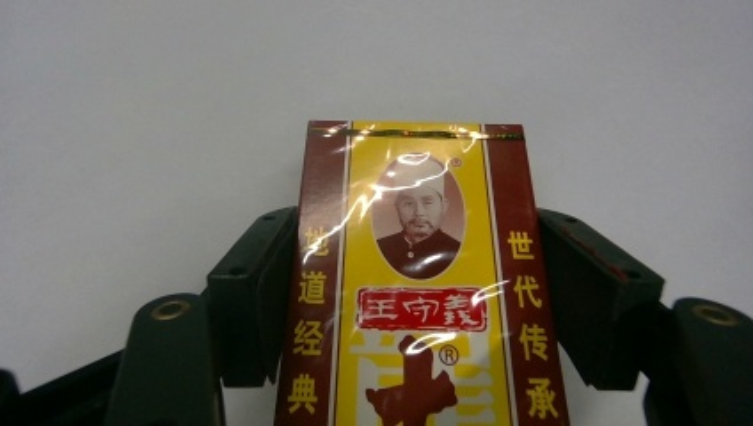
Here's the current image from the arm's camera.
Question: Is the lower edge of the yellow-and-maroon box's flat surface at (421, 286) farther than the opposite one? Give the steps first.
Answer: Normal (right, down, forward): (0.02, -0.41, -0.91)
Result: Nope.

